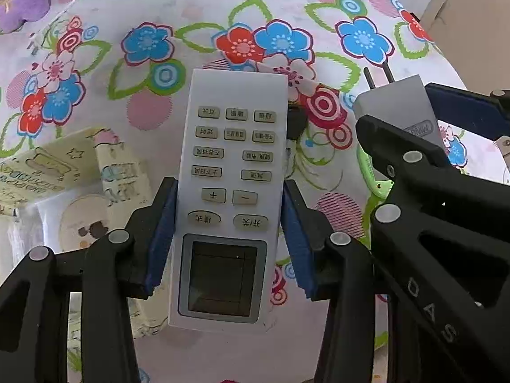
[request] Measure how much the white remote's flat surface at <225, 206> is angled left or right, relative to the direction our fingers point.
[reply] left by 6 deg
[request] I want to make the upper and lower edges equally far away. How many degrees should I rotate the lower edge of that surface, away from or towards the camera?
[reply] turn it towards the camera by 4 deg
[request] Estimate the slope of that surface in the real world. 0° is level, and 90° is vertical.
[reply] 10 deg
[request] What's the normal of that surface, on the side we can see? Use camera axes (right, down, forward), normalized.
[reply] x=0.03, y=0.01, z=-1.00
